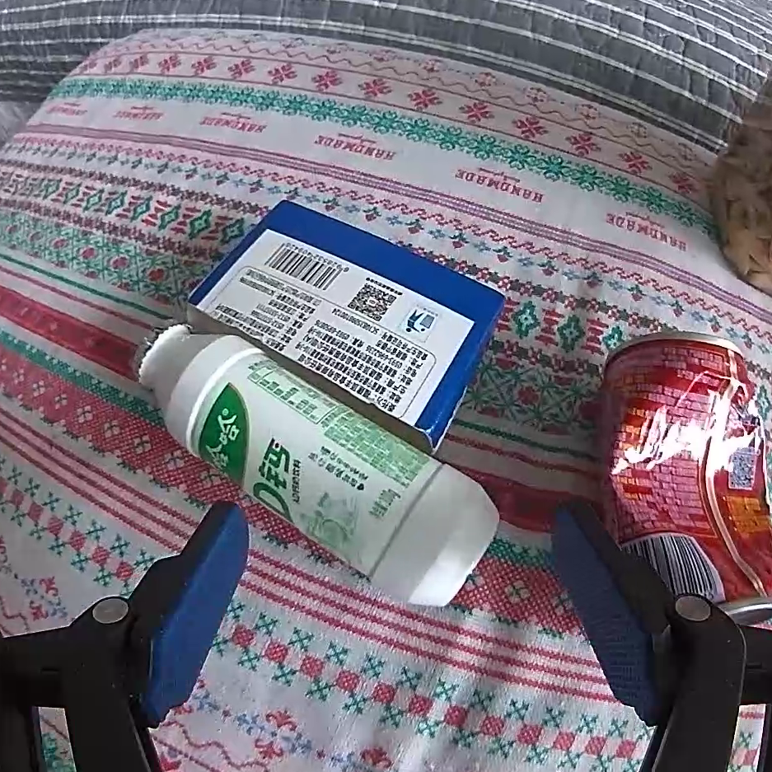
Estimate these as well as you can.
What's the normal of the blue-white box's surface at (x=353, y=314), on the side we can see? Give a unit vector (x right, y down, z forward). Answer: (0.05, -0.48, -0.88)
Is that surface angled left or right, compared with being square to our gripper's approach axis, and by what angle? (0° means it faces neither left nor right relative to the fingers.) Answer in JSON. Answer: {"direction": "right", "degrees": 6}
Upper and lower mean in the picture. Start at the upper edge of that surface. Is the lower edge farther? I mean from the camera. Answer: no
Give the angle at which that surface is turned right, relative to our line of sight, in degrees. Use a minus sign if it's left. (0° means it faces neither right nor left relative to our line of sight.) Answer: 0
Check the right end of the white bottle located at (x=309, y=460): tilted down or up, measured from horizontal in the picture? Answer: down
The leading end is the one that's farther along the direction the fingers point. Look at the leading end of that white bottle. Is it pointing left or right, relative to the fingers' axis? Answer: left
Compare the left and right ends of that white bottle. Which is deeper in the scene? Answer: left
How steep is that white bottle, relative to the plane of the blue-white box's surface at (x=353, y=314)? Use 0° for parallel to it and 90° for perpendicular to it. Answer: 1°
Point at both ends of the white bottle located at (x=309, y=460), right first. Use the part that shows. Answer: (x=470, y=573) and (x=155, y=338)
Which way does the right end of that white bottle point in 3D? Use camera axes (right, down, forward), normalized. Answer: (0.81, 0.53, -0.24)
